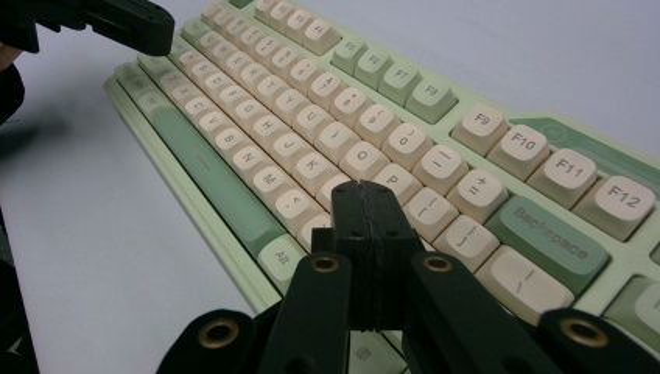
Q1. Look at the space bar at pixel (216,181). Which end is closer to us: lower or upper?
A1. Lower

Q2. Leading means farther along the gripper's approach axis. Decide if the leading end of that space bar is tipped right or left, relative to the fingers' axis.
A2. Left

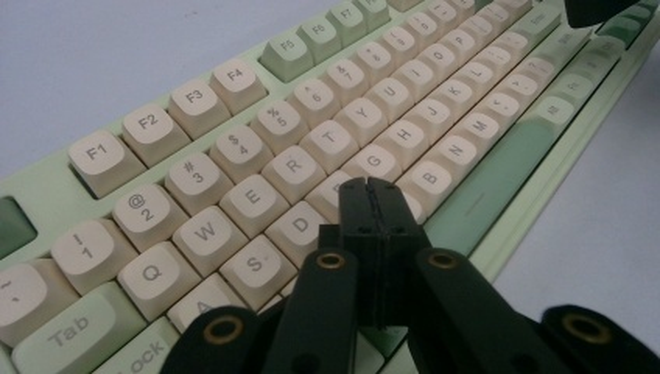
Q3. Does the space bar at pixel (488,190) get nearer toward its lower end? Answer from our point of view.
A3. Yes

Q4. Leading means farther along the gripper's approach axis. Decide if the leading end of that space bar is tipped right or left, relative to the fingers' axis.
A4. Right

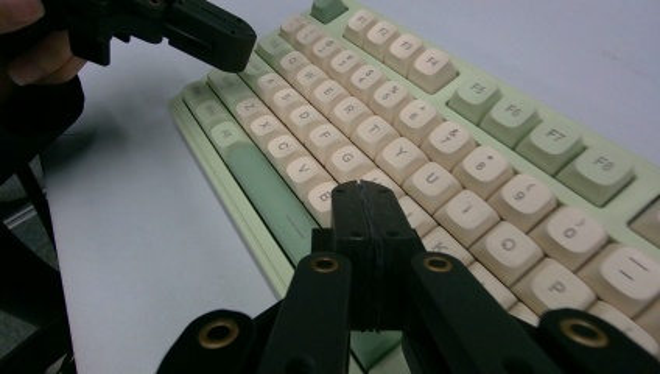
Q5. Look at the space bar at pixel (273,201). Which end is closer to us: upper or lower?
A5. Lower

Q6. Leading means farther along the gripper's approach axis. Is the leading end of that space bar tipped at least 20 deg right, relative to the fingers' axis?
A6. No

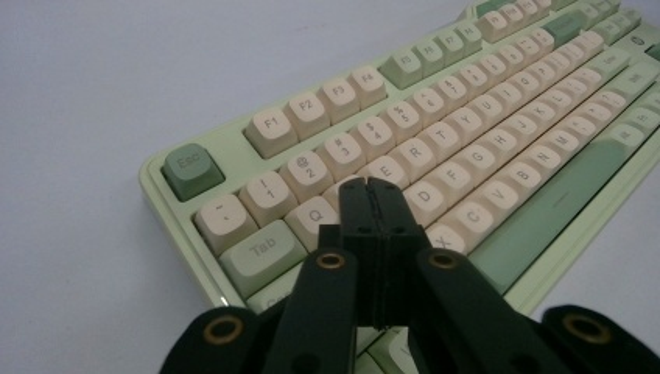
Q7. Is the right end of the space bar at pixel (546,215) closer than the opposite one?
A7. No

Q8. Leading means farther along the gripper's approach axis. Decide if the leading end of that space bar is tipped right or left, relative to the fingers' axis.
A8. Right

